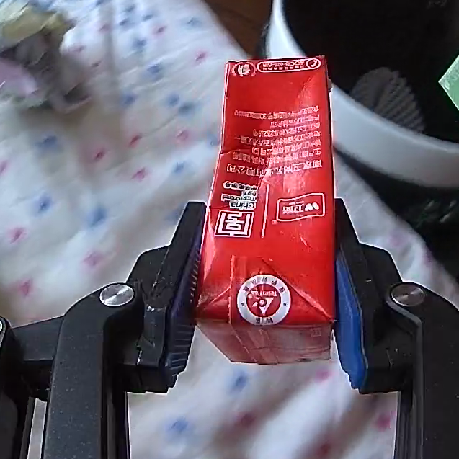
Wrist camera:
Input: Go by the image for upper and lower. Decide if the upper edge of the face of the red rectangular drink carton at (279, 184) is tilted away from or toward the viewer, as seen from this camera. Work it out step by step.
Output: Normal (right, down, forward): x=-0.23, y=-0.45, z=-0.86
Result: away
